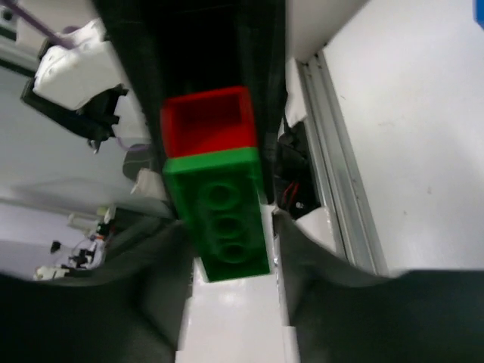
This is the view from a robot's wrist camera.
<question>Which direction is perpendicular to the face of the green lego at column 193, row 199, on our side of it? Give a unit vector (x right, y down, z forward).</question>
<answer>(-0.01, 0.58, -0.82)</answer>
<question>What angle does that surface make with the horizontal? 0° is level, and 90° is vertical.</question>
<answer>77°.</answer>
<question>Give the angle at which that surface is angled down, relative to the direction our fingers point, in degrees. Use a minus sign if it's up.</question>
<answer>-15</answer>
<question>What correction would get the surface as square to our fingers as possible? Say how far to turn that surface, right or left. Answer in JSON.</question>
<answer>{"turn": "left", "degrees": 1}</answer>
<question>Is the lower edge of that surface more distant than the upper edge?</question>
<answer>Yes.</answer>
